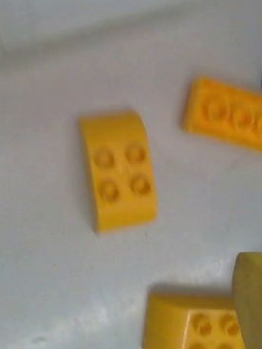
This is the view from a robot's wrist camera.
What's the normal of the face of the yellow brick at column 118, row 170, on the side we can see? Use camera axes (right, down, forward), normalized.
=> x=0.30, y=0.02, z=-0.95
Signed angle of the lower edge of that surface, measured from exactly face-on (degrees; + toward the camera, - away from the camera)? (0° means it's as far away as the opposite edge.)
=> -1
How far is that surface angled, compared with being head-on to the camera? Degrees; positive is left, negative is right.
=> -16
